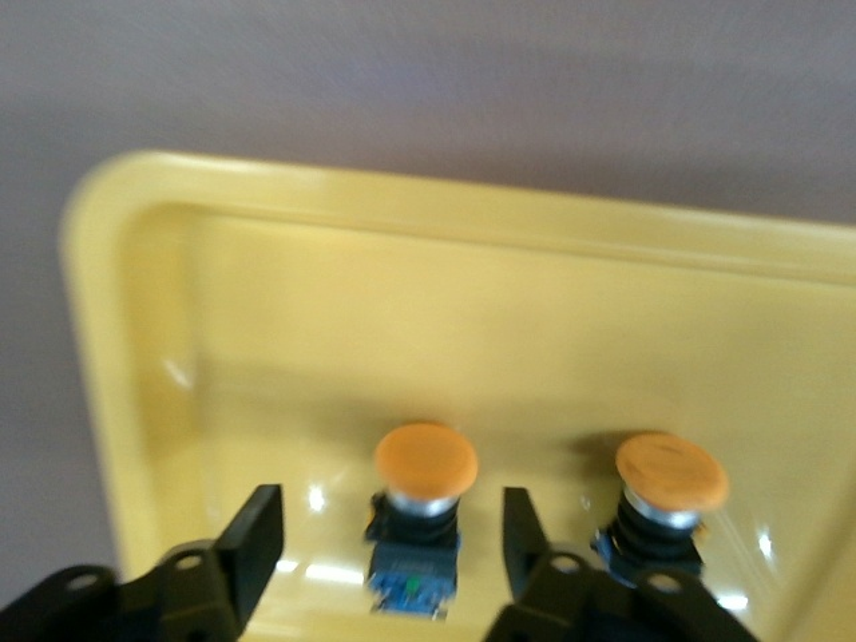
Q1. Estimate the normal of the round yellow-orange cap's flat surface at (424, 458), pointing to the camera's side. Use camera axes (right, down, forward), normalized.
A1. (0.02, -0.78, -0.62)

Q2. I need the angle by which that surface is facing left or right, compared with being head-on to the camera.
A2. right by 1°

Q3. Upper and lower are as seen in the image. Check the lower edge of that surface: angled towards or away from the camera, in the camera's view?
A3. towards the camera

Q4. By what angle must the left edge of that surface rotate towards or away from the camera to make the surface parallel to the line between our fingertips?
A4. turn it away from the camera by 2°

